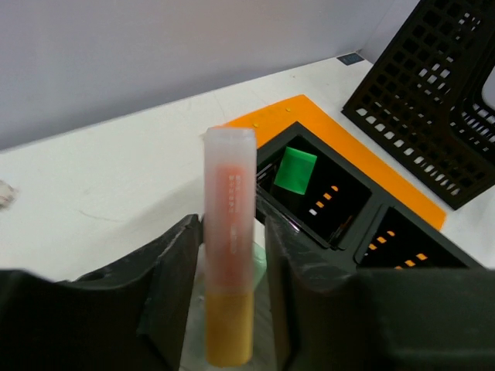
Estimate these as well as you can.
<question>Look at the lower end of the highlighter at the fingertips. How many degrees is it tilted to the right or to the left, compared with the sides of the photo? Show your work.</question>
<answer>Ends: lower column 230, row 366; upper column 229, row 126
Result: 0°</answer>
